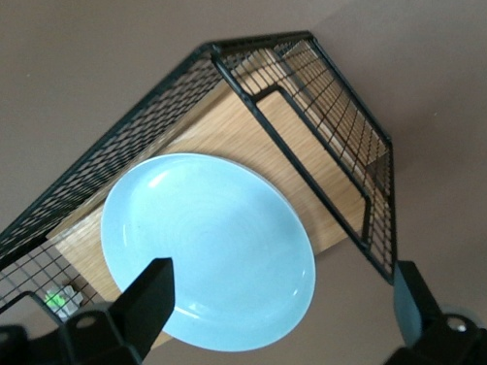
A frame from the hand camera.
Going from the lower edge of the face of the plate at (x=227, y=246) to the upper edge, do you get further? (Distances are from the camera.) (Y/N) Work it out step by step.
Normal (right, down, forward): x=-0.32, y=0.40, z=-0.86
Result: N
